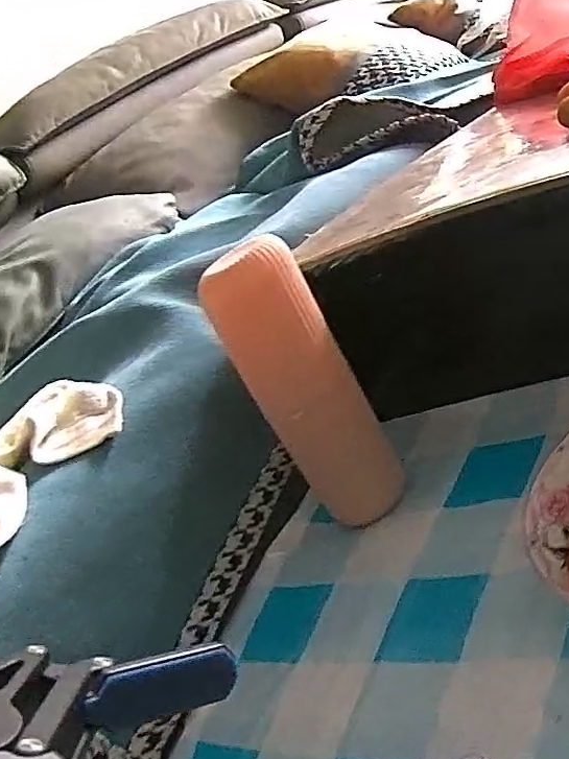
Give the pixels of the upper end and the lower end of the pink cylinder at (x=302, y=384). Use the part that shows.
(x=233, y=249) and (x=380, y=517)
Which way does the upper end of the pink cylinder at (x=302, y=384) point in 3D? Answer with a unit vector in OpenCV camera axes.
x=-0.50, y=-0.81, z=-0.32
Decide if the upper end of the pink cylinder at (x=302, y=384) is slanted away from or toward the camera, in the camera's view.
toward
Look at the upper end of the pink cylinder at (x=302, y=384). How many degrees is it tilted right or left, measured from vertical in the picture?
left by 29 deg
